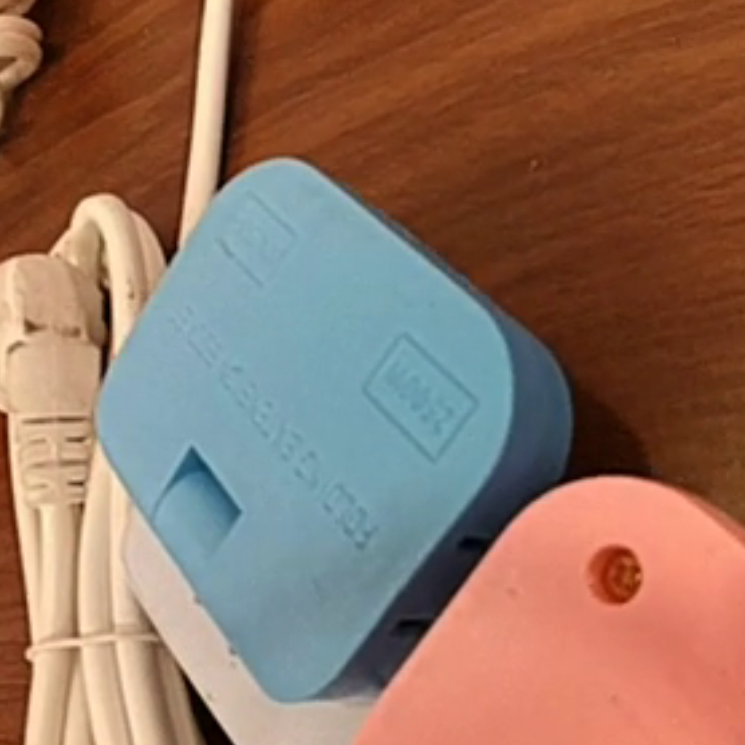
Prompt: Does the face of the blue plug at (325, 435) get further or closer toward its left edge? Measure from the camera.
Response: further

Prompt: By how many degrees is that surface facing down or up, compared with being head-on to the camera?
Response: up by 10 deg

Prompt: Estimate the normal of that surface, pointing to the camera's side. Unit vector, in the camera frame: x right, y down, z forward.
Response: [-0.53, -0.21, -0.82]

